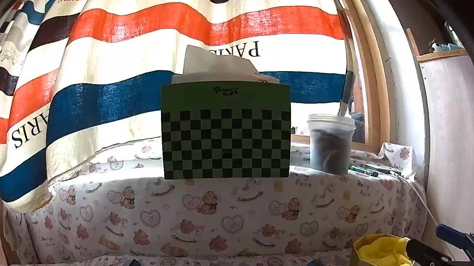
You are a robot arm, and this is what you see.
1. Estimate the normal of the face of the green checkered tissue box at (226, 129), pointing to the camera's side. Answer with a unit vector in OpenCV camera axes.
x=0.10, y=0.00, z=-1.00
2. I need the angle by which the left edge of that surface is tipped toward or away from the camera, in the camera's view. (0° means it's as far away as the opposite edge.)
2 deg toward
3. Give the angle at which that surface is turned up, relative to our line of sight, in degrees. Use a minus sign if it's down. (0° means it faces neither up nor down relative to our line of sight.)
1
